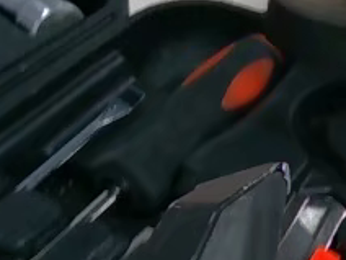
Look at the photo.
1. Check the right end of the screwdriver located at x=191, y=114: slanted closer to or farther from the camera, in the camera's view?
farther from the camera
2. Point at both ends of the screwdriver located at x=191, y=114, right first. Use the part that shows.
x=268, y=42 and x=109, y=191
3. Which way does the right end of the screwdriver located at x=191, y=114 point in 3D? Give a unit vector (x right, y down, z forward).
(0.60, -0.60, 0.52)
